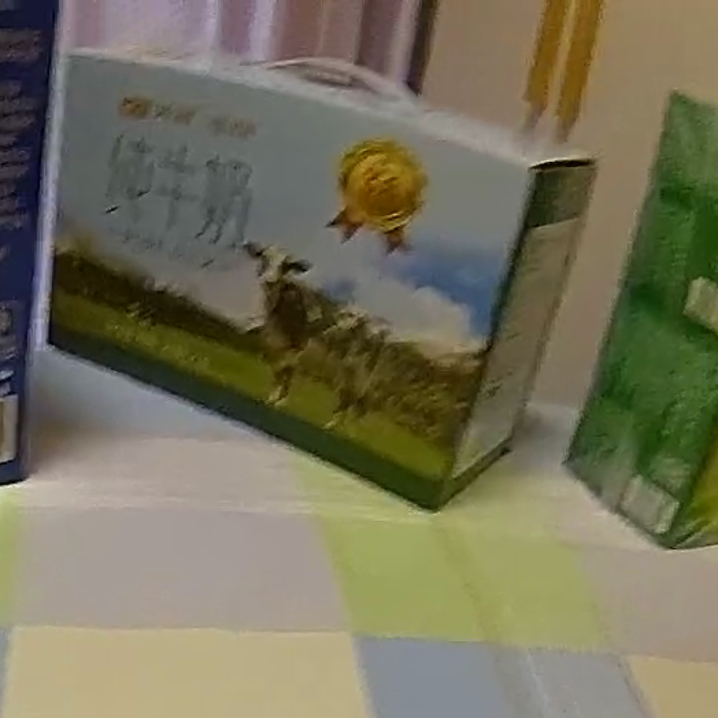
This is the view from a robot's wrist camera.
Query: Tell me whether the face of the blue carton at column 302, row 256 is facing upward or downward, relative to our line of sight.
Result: downward
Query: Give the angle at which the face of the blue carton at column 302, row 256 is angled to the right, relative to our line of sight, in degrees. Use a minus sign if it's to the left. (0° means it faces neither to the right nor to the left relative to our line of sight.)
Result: -29
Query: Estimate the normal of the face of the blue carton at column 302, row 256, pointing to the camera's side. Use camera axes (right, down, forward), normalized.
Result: [-0.43, 0.23, -0.87]
